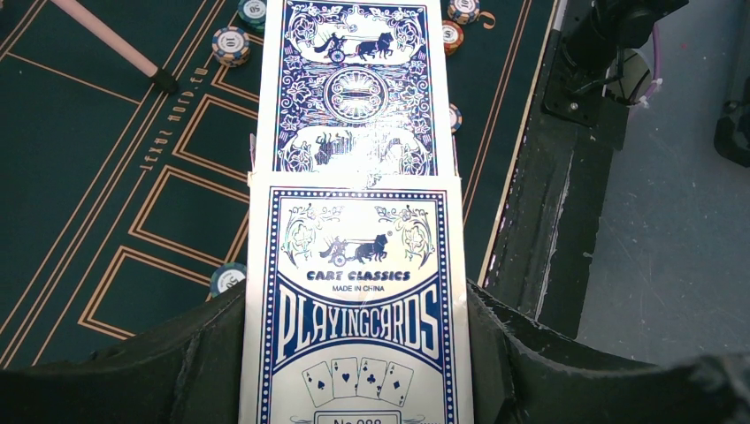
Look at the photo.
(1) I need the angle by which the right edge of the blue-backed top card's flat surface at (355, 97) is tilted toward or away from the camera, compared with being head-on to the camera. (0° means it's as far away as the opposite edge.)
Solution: Away by 2 deg
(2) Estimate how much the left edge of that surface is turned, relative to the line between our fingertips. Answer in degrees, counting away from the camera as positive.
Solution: -4
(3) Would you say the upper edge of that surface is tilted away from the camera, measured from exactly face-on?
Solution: Yes
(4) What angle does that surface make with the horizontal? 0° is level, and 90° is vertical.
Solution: 3 deg
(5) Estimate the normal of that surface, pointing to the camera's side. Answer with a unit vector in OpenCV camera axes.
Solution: (0.07, -0.29, -0.95)
